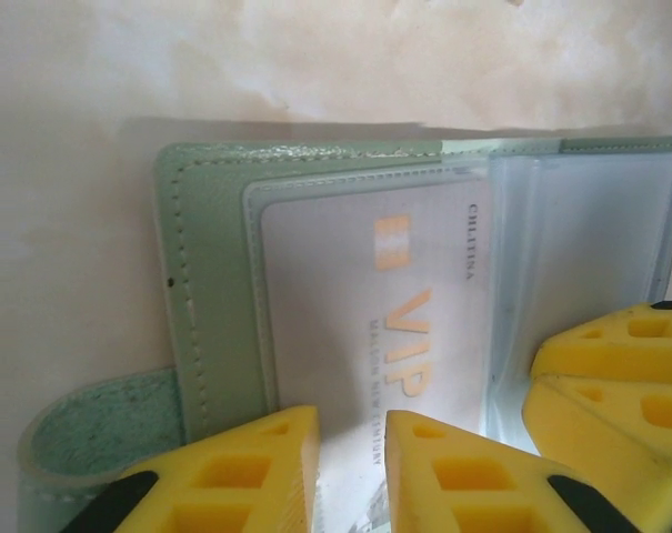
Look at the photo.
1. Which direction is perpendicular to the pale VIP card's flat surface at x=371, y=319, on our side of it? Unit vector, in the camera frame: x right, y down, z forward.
[0.43, 0.21, -0.88]
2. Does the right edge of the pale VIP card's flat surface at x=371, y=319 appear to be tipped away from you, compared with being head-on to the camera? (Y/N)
Y
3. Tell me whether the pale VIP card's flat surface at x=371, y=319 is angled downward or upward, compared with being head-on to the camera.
downward
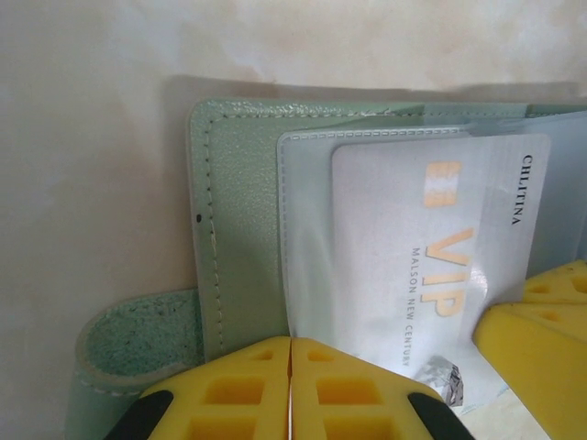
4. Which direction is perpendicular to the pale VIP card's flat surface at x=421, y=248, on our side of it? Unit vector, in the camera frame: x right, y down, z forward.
[0.29, 0.29, -0.91]
